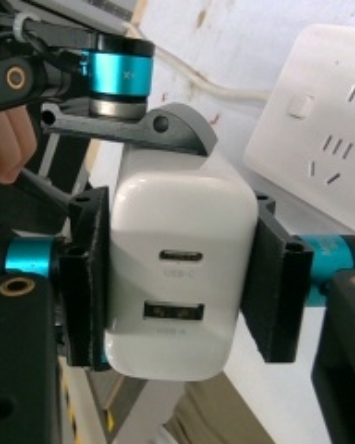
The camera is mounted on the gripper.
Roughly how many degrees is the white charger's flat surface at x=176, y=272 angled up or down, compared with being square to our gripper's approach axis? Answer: down by 1 degree
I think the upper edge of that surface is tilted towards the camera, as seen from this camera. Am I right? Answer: yes
